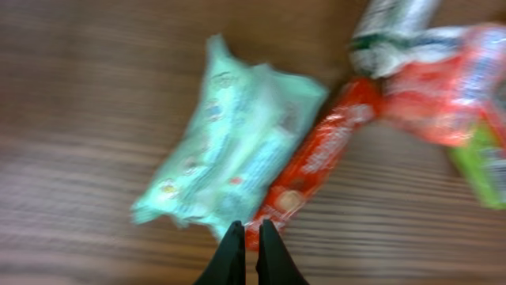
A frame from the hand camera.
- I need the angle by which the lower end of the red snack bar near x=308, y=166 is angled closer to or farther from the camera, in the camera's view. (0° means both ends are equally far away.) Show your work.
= Ends: lower x=246, y=246; upper x=372, y=82
Axis, upper to lower (right, down, forward): x=-0.59, y=0.80, z=0.09
Result: 2 degrees farther
